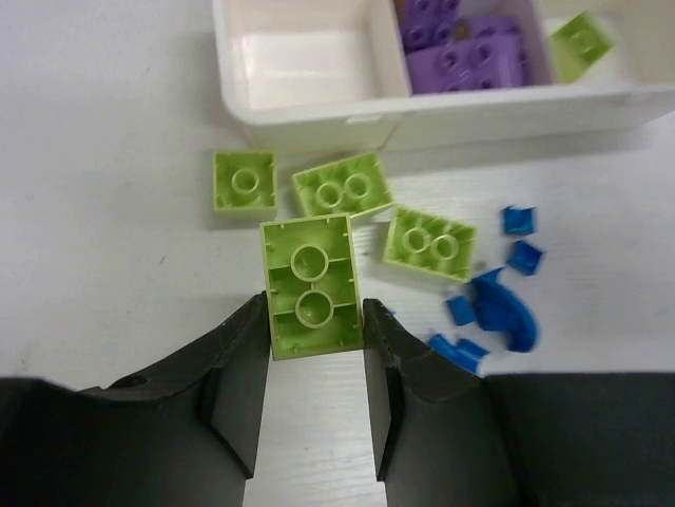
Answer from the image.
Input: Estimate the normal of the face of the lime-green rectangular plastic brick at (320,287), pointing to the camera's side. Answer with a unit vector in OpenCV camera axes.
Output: (0.04, -0.17, -0.98)
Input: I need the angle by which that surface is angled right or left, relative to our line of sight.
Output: 0 degrees.
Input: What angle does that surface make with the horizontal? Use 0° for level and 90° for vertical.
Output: 6 degrees.
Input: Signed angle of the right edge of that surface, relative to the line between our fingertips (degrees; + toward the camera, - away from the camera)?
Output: -3
